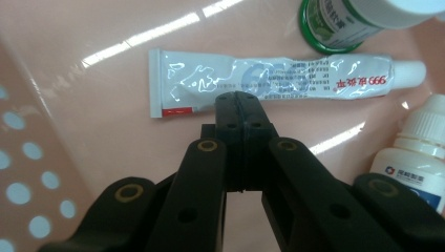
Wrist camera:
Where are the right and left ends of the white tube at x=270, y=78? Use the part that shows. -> x=424, y=75 and x=147, y=81
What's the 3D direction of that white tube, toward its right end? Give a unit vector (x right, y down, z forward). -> [0.99, 0.00, -0.10]
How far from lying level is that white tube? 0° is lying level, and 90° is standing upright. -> 8 deg
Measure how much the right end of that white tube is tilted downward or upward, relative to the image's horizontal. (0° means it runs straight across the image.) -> Upward by 1 deg
